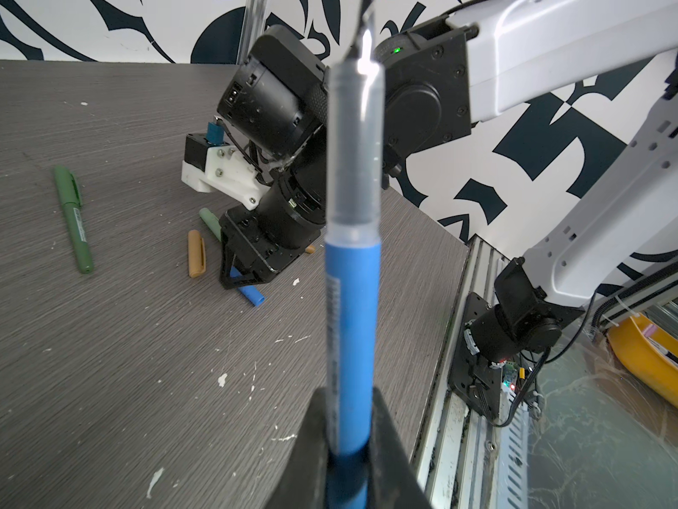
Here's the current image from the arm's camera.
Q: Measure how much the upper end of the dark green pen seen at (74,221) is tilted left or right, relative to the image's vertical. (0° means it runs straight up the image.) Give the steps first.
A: Ends: upper (63,165); lower (85,273)
Result: 12° left
